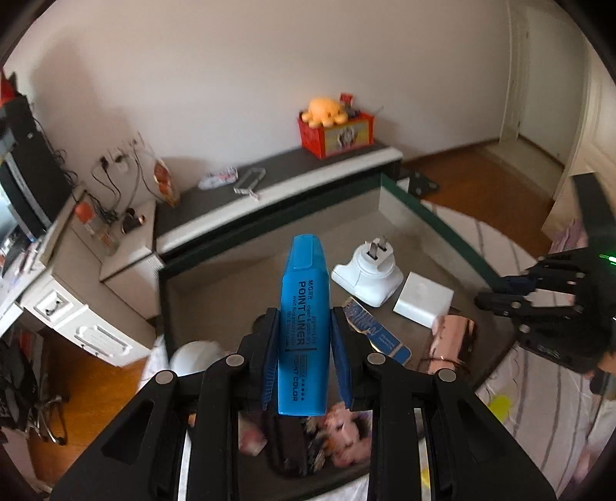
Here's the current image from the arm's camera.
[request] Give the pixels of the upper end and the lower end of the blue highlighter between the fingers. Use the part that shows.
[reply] column 307, row 234 and column 302, row 416
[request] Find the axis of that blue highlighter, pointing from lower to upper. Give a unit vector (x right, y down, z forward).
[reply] (0.01, -0.84, 0.55)
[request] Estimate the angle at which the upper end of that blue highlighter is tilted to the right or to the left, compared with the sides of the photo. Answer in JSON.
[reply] {"direction": "right", "degrees": 1}
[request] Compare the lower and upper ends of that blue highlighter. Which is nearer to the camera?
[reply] lower
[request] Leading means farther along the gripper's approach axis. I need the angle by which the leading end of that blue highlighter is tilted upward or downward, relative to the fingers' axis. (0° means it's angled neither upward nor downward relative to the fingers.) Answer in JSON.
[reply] {"direction": "up", "degrees": 42}
